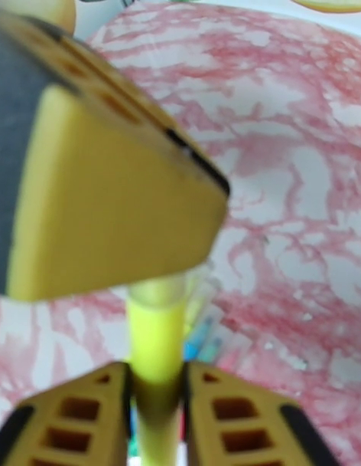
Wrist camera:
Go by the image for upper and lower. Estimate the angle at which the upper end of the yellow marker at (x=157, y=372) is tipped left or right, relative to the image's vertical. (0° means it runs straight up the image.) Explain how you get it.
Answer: Ends: upper (x=158, y=274); lower (x=155, y=465)
Result: 1 deg right
